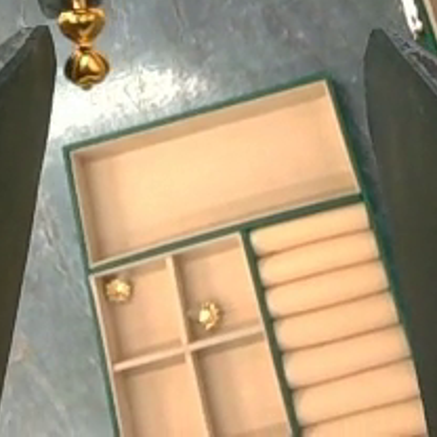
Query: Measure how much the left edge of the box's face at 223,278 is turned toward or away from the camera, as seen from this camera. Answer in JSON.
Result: {"direction": "away", "degrees": 9}
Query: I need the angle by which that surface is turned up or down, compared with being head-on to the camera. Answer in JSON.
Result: {"direction": "none", "degrees": 0}
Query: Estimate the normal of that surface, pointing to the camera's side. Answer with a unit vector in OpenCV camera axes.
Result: (-0.16, -0.07, -0.98)
